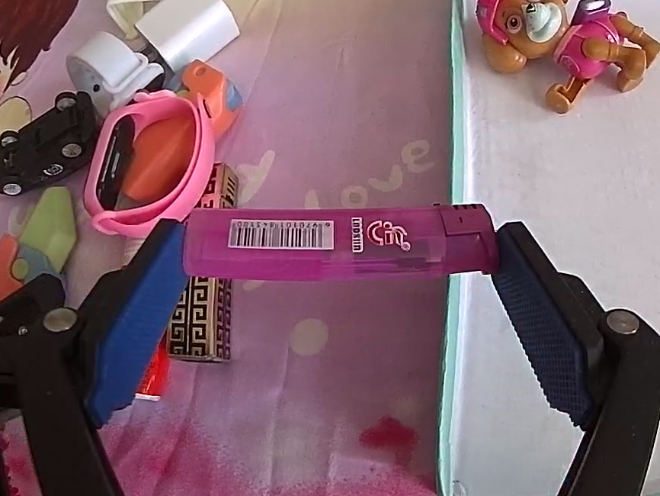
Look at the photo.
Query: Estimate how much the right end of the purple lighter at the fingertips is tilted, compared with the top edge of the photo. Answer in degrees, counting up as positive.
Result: 0
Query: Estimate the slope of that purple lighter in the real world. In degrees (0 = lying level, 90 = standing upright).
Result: 11 degrees
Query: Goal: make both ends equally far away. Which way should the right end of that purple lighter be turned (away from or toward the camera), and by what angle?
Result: Turn it toward the camera by 1 degree
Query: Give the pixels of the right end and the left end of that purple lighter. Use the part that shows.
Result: <496, 239> and <184, 240>
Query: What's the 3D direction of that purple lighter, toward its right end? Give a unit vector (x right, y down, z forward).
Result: [1.00, 0.00, 0.00]
